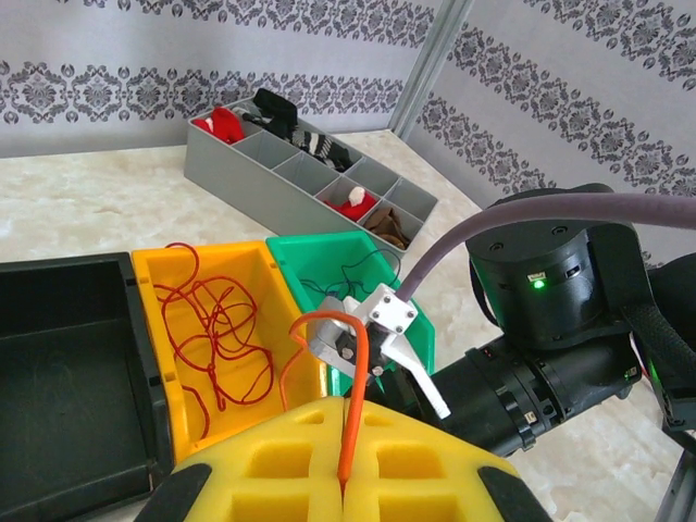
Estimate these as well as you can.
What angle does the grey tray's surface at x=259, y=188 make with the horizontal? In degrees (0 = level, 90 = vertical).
88°

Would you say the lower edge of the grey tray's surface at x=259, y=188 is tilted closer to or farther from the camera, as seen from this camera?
farther

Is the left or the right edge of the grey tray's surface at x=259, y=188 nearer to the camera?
right

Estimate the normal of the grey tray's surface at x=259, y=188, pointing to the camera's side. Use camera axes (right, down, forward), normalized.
x=-0.43, y=0.51, z=-0.74

